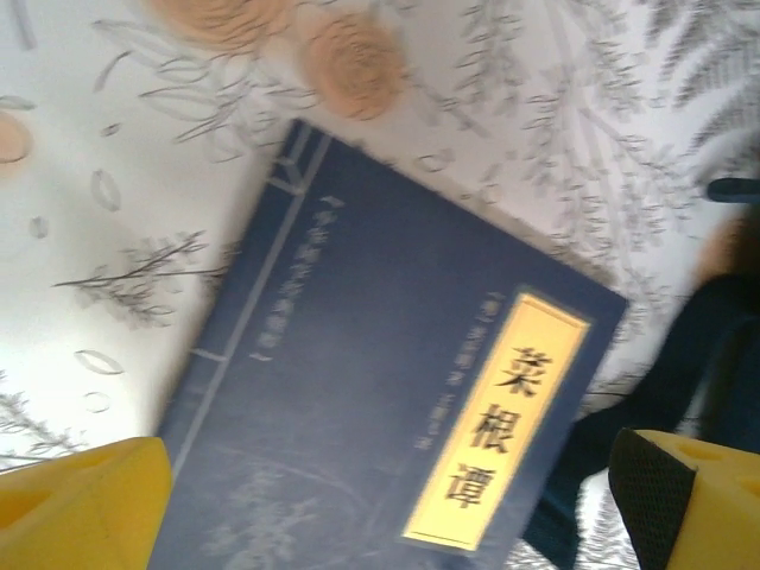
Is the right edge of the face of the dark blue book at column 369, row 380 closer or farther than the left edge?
Farther.
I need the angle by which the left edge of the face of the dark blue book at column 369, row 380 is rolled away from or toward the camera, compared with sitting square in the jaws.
19° toward.
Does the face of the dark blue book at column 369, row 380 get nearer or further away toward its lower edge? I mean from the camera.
Further away.
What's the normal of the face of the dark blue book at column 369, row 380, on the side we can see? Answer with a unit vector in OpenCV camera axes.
x=0.30, y=0.20, z=-0.93
